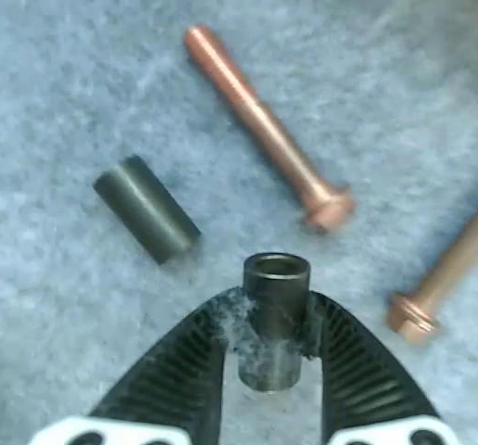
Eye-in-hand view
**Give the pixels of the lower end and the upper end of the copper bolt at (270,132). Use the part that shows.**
(339,225) and (190,27)

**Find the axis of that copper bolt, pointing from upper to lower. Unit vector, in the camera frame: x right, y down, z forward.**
x=0.61, y=0.79, z=-0.04

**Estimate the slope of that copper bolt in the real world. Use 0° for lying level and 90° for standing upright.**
5°

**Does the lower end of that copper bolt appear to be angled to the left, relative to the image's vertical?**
no

